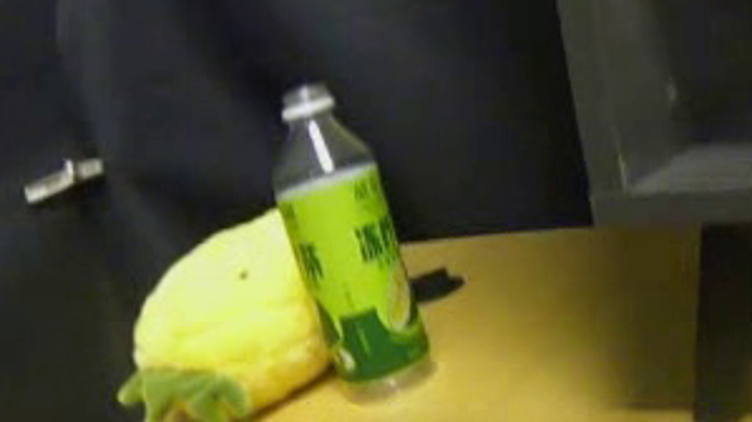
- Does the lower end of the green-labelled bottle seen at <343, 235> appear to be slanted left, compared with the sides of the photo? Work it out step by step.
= Ends: lower <396, 386>; upper <304, 83>
Result: no
